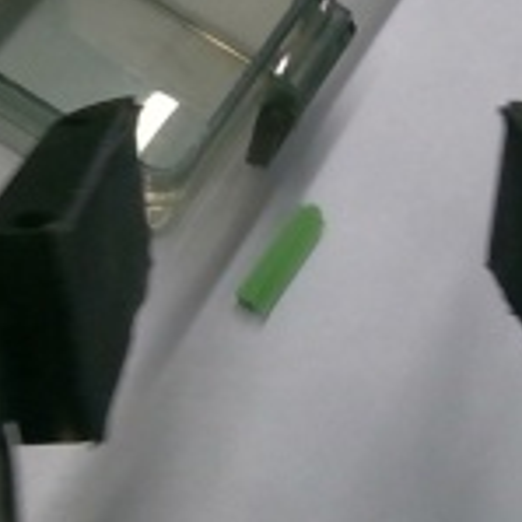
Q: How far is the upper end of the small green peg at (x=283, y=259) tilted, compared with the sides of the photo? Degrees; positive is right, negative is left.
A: 35
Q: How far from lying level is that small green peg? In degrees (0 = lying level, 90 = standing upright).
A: 0°.
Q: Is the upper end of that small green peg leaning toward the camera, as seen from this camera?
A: No.
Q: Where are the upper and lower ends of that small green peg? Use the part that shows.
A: (x=320, y=206) and (x=246, y=312)
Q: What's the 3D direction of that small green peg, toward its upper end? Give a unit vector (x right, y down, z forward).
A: x=0.56, y=-0.78, z=0.29
